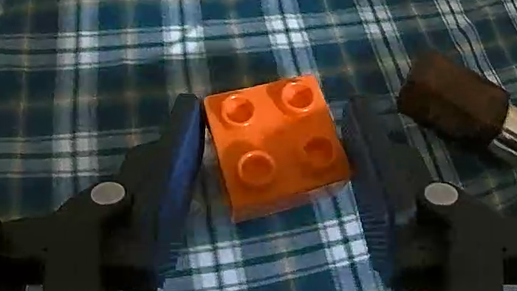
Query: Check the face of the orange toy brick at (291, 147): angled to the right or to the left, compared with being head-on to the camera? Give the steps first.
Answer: Normal (right, down, forward): [0.07, -0.20, -0.98]
Result: To the right
